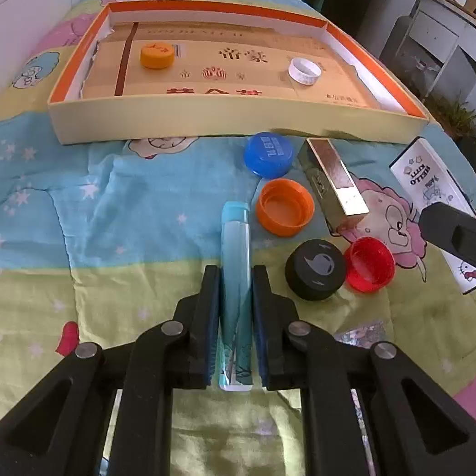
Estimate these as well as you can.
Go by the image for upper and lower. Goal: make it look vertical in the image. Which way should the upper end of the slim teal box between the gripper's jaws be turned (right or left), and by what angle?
0 degrees
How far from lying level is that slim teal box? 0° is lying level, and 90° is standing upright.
4 degrees
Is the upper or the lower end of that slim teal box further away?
upper
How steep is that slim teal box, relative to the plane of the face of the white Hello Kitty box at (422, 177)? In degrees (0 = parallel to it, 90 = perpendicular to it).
22 degrees
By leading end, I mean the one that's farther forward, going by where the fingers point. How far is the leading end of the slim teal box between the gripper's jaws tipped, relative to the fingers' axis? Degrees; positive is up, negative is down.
43
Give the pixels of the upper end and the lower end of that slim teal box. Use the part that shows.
(235, 201) and (237, 391)
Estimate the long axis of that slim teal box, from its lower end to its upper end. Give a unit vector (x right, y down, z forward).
[-0.01, -0.91, 0.41]
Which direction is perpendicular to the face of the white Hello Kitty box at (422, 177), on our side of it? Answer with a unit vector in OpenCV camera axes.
[-0.83, 0.18, -0.53]
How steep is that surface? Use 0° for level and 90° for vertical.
77 degrees
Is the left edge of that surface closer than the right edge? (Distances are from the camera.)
no
